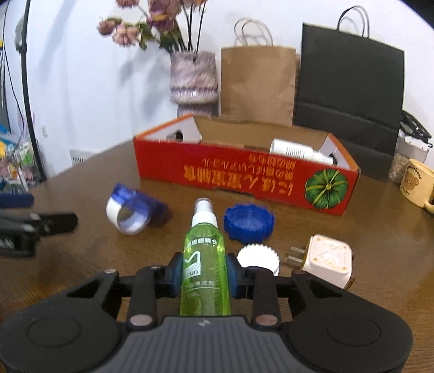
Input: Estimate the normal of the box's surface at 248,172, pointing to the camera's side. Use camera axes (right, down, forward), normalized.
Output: (-0.31, 0.49, -0.82)
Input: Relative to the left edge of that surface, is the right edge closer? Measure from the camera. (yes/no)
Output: Yes.
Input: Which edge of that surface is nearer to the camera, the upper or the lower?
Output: The upper edge.
